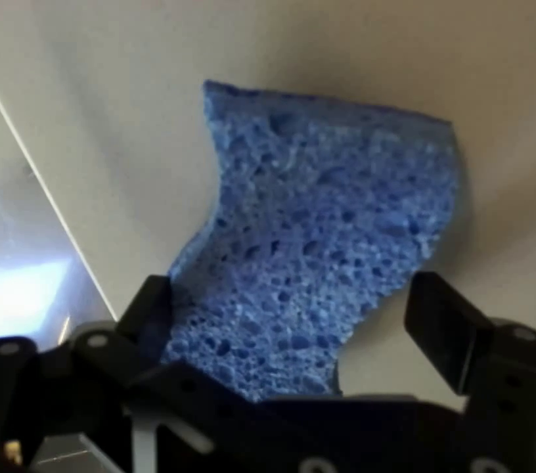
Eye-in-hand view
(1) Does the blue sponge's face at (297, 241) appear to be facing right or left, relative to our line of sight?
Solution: right
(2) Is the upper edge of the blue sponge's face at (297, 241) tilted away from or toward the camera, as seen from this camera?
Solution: toward
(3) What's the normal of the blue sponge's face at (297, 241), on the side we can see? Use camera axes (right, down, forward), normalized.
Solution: (0.09, 0.46, -0.89)
